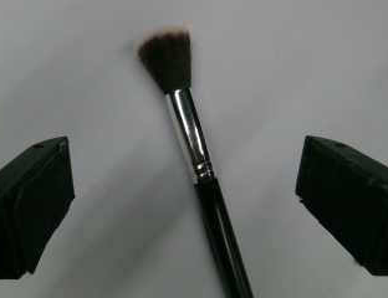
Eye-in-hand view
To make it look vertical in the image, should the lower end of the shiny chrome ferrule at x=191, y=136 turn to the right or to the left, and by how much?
Turn it 17° to the left.
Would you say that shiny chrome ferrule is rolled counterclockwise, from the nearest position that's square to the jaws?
Yes.
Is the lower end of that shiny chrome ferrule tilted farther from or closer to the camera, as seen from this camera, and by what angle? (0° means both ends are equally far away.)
6° closer to the camera.
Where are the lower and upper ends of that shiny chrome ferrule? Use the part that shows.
x=204, y=182 and x=177, y=89
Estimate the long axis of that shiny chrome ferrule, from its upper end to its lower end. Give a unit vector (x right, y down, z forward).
(0.28, 0.96, -0.05)
